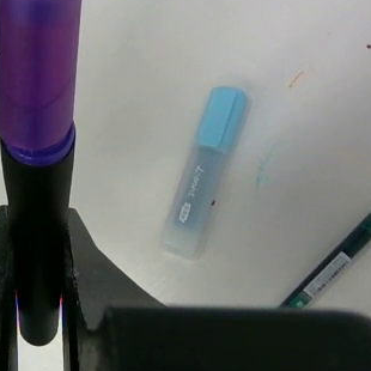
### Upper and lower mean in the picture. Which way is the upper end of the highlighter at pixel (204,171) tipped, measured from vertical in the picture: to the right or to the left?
To the right.

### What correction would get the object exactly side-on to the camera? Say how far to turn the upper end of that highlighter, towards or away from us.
Turn it towards us by 6 degrees.

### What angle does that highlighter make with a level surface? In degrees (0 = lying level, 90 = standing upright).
7 degrees.

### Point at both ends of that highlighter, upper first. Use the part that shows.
(233,86) and (175,254)

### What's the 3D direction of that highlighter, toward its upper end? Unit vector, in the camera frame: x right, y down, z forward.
x=0.32, y=-0.94, z=0.07

